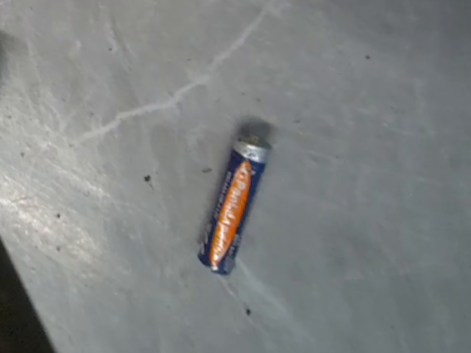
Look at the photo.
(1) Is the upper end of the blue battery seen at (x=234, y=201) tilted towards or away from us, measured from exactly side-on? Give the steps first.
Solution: Ends: upper (x=256, y=134); lower (x=211, y=270)
Axis, lower to upper (right, down, forward): x=0.36, y=-0.88, z=-0.32
Result: towards us
